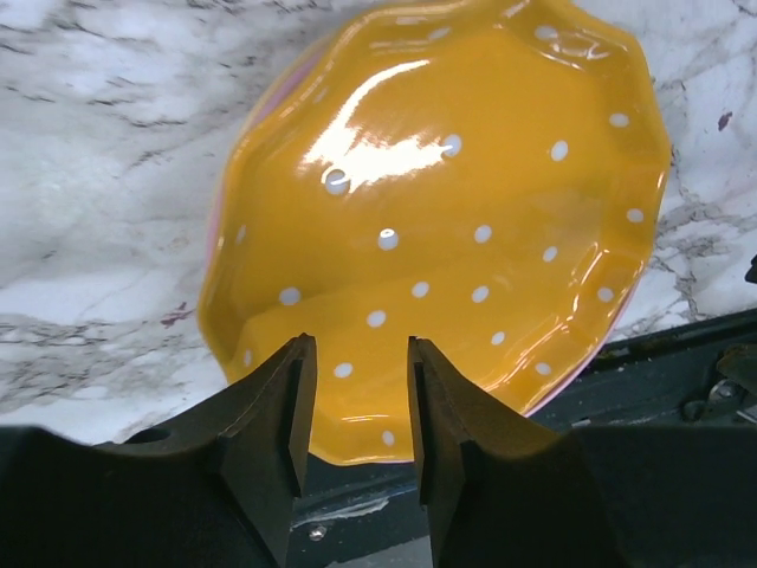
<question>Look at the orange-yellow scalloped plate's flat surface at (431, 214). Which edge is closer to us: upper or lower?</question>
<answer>upper</answer>
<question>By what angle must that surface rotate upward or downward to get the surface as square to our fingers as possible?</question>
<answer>turn it down by 19°</answer>
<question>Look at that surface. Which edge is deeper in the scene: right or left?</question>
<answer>right</answer>
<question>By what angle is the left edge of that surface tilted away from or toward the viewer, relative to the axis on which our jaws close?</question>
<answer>toward by 22°</answer>
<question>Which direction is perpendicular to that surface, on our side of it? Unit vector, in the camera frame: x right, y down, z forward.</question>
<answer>x=0.36, y=0.47, z=-0.80</answer>
